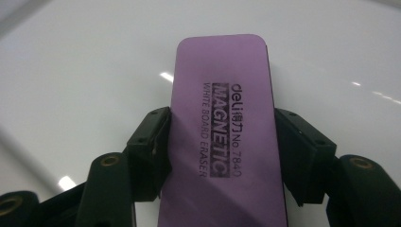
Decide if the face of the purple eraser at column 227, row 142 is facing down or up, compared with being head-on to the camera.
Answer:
up
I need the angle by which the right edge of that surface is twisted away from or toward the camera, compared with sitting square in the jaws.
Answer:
toward by 7 deg
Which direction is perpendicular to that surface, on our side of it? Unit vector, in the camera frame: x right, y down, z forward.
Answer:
[-0.11, -0.35, -0.93]
